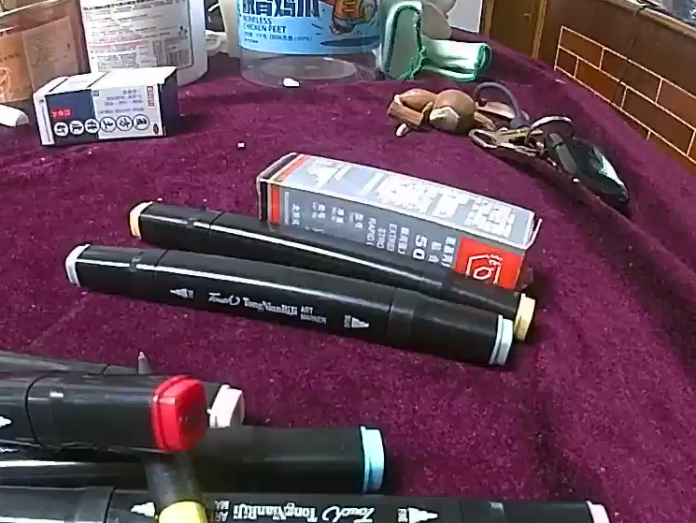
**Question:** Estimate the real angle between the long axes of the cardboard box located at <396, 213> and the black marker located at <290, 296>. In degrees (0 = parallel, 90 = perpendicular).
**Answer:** 10 degrees.

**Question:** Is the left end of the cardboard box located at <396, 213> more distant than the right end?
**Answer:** Yep.

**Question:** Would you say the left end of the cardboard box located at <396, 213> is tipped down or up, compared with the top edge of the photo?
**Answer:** Up.

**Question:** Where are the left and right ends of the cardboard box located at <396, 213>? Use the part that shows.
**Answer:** <258, 180> and <532, 258>

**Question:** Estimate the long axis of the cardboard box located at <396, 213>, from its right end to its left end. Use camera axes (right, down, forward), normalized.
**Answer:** x=-0.91, y=-0.27, z=0.30

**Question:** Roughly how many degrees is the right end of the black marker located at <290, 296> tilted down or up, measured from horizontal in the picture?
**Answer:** Down by 11 degrees.

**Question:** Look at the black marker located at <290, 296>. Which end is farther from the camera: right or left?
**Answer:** Left.

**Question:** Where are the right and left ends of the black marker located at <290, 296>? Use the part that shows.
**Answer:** <511, 346> and <66, 263>

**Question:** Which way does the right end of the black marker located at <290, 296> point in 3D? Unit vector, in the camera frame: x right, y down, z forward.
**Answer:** x=0.97, y=0.18, z=-0.15

